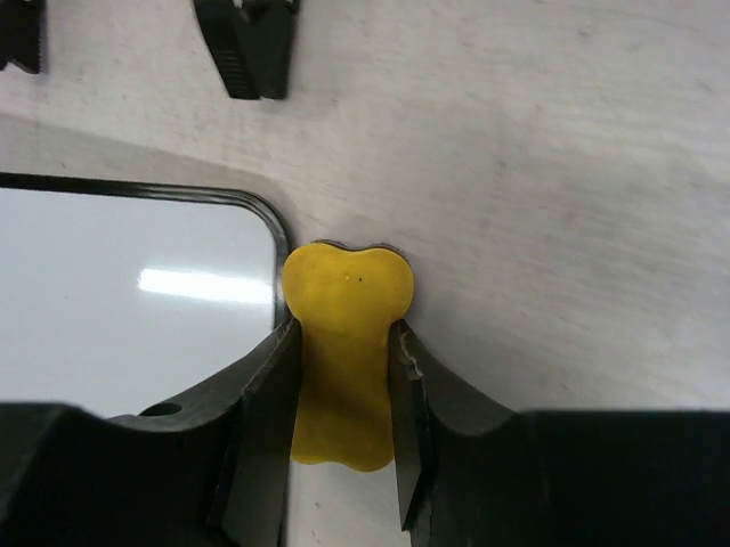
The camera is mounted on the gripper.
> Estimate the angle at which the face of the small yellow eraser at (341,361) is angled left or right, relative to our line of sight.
6° left
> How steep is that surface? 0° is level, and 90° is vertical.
23°
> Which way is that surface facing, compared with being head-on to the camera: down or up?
down
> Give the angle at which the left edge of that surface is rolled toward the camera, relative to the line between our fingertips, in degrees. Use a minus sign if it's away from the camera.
-2
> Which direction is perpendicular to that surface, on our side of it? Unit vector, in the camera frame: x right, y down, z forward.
[-0.05, 0.15, -0.99]
